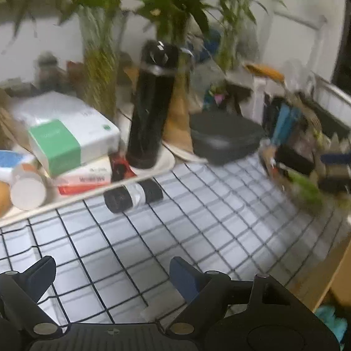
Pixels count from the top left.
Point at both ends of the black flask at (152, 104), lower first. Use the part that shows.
(139, 168) and (162, 41)

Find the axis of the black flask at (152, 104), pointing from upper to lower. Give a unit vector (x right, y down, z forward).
(-0.26, 0.77, 0.58)

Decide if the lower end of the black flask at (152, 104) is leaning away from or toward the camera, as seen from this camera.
Away from the camera

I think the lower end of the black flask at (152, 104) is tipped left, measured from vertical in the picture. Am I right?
Yes

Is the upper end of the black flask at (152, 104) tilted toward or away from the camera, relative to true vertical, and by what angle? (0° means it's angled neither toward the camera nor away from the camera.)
Away from the camera by 1°

